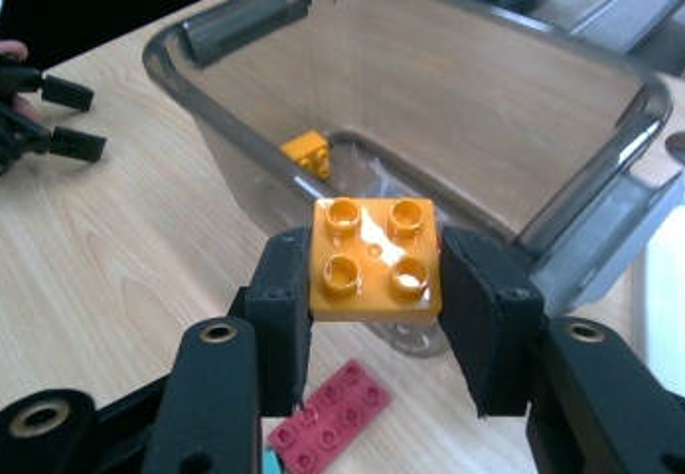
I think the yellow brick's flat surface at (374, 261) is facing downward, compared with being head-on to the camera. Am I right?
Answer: no
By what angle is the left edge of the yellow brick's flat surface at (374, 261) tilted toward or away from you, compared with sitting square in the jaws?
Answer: away from me by 1°
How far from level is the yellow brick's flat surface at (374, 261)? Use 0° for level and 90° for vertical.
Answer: 7°
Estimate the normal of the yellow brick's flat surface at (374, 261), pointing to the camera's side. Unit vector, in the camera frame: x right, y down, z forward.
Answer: x=-0.01, y=-0.51, z=-0.86
